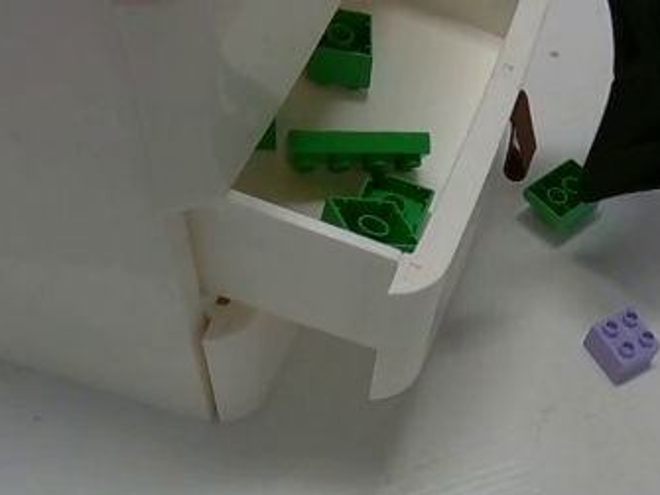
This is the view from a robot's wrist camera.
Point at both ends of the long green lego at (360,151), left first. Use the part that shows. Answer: (287,149) and (430,154)
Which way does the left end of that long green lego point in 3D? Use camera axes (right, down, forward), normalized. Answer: (-0.99, 0.03, -0.12)
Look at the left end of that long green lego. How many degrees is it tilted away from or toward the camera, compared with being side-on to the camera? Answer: Toward the camera by 9 degrees
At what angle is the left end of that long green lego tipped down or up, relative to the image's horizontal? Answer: Up by 2 degrees
